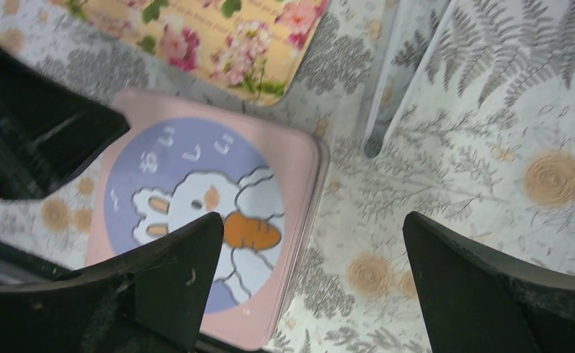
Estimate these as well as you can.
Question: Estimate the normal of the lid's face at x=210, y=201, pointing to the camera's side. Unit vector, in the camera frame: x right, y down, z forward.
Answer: x=-0.28, y=0.04, z=-0.96

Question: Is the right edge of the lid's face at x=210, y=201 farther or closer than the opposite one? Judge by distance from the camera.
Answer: Closer.

